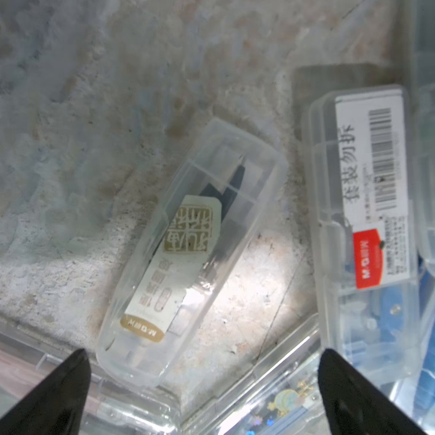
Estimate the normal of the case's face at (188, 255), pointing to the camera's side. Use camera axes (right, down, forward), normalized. [0.11, 0.25, -0.96]
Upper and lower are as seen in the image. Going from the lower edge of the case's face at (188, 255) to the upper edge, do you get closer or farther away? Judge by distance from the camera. Closer.
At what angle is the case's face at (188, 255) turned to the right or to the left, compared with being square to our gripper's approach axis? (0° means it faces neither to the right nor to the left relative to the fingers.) Right by 4°.
